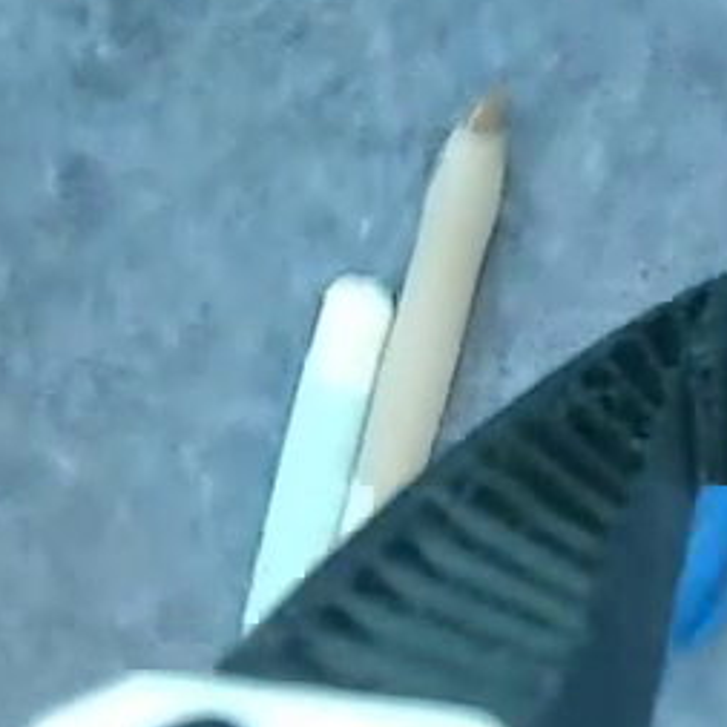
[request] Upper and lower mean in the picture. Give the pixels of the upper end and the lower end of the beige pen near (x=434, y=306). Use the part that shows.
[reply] (x=493, y=91) and (x=370, y=540)
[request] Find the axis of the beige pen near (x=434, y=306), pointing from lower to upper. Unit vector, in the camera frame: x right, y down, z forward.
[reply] (0.18, -0.83, -0.52)
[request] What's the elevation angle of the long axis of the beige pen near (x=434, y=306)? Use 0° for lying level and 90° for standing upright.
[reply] 1 degree
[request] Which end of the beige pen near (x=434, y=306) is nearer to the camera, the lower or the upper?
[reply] The upper end
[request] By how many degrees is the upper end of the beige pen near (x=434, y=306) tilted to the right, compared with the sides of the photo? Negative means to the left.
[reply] 15
